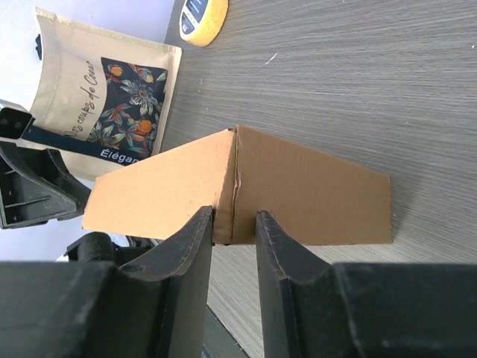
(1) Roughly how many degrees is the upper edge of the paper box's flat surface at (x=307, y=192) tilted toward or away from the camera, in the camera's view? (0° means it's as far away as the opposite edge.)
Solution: 3° away
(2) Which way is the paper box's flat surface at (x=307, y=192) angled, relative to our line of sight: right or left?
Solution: right
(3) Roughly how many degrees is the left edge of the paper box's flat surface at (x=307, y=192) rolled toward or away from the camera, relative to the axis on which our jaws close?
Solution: 40° toward
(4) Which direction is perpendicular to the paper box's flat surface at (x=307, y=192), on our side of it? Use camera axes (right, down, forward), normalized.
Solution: [0.64, -0.06, -0.77]
